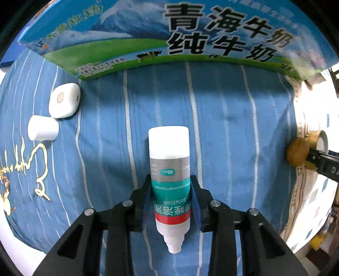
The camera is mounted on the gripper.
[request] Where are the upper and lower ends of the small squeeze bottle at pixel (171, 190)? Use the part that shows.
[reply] (168, 126) and (174, 253)
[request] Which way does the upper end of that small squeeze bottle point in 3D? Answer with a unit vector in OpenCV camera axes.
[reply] x=-0.05, y=-1.00, z=-0.05
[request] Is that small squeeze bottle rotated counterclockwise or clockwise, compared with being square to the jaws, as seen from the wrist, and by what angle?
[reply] 3° counterclockwise.
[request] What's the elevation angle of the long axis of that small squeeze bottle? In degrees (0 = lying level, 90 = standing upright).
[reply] 3°.
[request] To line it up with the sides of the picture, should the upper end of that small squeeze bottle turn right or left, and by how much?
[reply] Turn it 3° right.
